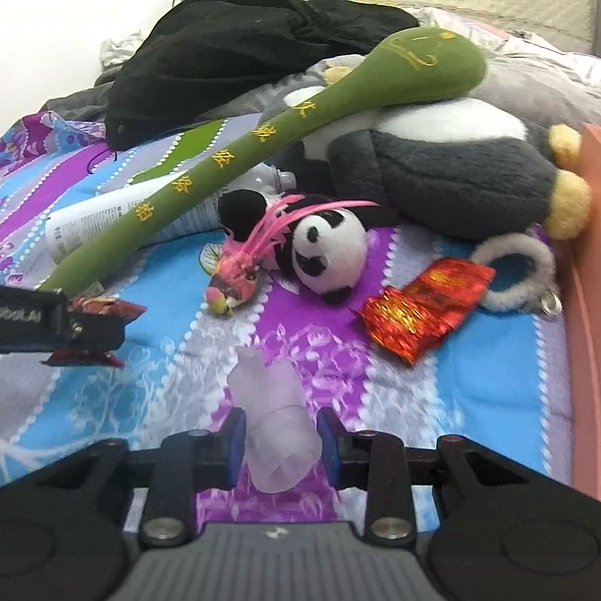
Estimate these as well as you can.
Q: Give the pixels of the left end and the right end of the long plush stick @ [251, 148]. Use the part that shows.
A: [50, 299] and [474, 40]
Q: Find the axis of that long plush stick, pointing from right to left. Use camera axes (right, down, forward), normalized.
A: [-0.85, 0.53, 0.03]
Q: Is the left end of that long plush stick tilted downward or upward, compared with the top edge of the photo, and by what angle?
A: 31 degrees downward
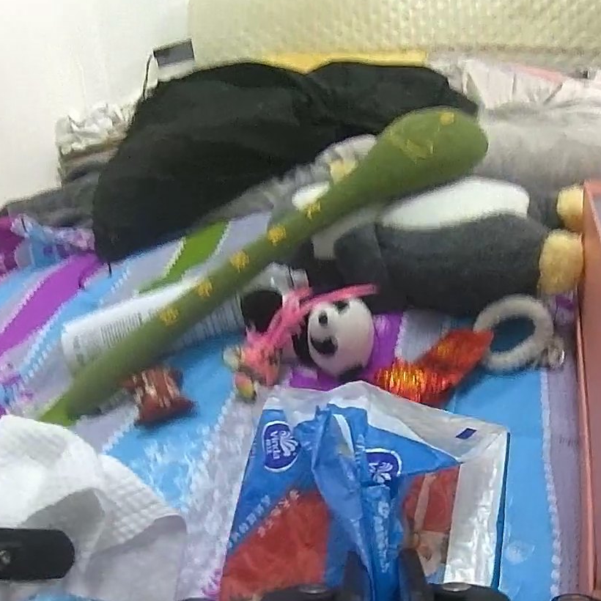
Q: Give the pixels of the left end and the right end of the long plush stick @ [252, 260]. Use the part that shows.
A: [49, 428] and [475, 120]
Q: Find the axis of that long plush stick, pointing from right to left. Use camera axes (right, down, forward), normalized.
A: [-0.80, 0.59, -0.10]
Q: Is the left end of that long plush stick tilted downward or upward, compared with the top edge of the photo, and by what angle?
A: 36 degrees downward
